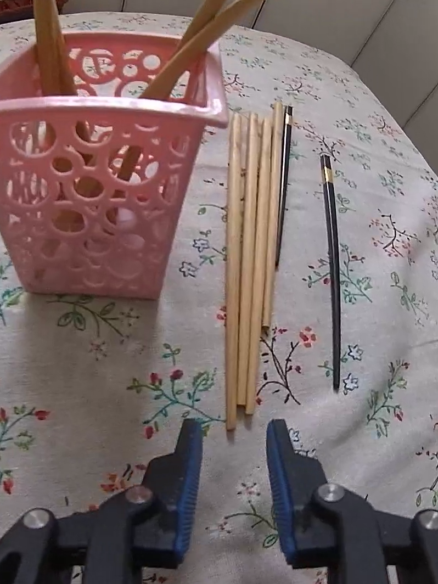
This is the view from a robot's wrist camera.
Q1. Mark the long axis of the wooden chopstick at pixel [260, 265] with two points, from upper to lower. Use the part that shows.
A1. [267, 117] and [249, 415]

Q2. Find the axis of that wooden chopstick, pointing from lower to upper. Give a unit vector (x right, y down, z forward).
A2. (0.11, -0.84, 0.53)

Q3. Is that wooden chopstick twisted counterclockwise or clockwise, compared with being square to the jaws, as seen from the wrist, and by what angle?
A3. 7 degrees clockwise

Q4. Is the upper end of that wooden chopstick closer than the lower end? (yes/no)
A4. no

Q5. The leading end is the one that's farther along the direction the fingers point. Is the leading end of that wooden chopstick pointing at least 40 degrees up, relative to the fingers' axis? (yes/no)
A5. yes

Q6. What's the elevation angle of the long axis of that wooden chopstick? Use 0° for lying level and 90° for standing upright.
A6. 0 degrees

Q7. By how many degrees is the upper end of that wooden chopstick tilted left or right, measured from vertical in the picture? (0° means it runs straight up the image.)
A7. 3 degrees right

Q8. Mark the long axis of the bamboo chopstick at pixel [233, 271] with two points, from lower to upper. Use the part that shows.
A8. [230, 430] and [235, 113]

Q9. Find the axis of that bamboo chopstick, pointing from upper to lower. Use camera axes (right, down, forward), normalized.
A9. (-0.03, 0.85, -0.52)

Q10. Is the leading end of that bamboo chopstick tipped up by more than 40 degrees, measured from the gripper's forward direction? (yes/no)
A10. yes

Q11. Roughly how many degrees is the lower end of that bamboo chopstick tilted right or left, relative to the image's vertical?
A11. 1 degree left

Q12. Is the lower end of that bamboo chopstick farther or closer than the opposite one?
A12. closer

